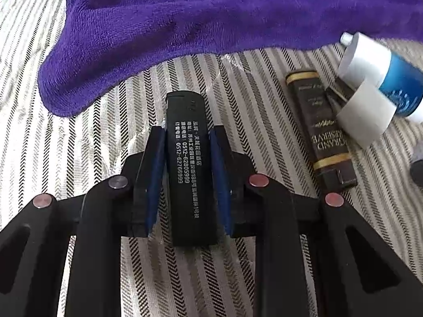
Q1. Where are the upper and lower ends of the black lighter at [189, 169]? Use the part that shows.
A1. [184, 90] and [194, 247]

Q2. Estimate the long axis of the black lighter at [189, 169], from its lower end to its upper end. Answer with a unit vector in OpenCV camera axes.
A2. [-0.09, -0.97, 0.21]

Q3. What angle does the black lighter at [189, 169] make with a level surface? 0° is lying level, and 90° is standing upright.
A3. 6°.

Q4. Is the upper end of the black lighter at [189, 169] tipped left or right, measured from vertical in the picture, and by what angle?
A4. 3° left.

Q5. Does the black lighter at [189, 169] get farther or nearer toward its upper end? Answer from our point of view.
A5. Farther.

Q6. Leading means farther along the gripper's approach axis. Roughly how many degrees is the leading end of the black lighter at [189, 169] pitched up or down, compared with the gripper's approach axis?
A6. 42° up.

